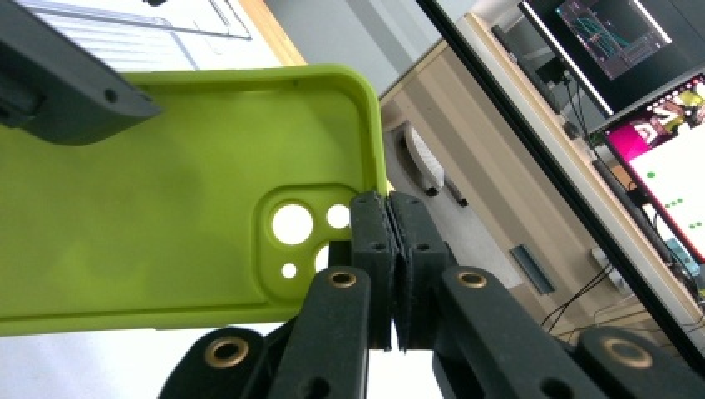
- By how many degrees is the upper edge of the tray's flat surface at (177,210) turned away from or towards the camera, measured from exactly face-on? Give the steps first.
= Normal (right, down, forward): x=0.06, y=-0.10, z=-0.99
Result: 4° away
